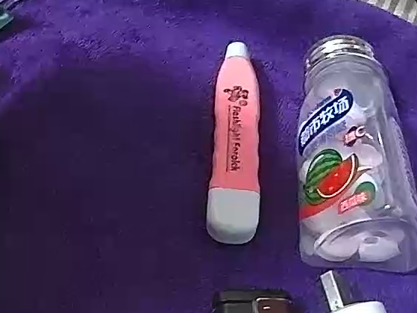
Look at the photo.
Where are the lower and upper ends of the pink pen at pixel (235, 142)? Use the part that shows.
(230, 244) and (236, 42)

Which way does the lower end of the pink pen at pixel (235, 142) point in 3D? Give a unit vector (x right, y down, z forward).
x=-0.06, y=0.79, z=-0.61

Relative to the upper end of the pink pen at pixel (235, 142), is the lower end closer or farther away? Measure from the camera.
Closer

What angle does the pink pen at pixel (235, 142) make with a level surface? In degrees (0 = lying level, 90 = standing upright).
2 degrees

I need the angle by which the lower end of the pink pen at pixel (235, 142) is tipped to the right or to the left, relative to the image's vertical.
1 degree left

